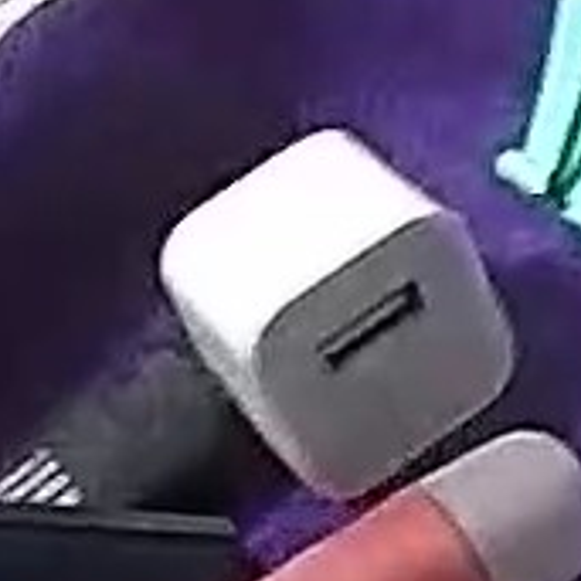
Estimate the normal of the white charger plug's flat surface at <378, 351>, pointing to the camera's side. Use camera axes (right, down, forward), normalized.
(0.37, 0.34, -0.86)

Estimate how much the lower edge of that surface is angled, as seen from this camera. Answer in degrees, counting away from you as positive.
24

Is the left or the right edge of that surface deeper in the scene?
right

